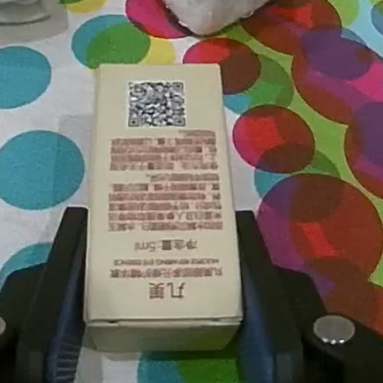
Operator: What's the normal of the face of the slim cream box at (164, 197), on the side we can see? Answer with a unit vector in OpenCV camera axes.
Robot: (0.05, -0.43, -0.90)
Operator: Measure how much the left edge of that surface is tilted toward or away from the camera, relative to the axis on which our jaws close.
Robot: away by 1 degree
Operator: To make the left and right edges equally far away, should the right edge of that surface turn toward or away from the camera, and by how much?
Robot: 0 degrees
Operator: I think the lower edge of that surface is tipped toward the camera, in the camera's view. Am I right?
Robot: yes
